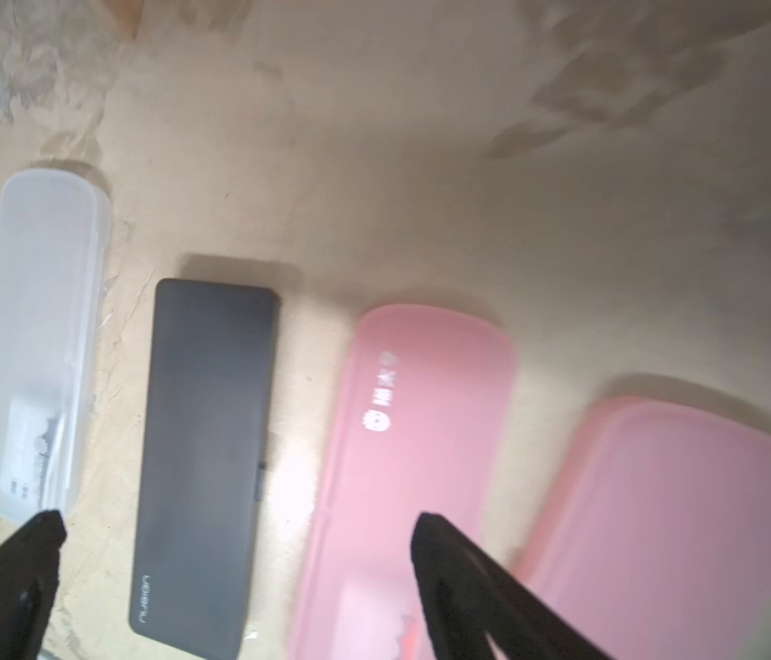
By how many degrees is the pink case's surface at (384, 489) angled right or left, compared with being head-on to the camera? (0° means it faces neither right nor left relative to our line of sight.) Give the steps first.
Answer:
Normal (right, down, forward): x=0.13, y=0.07, z=-0.99
Result: 6° right
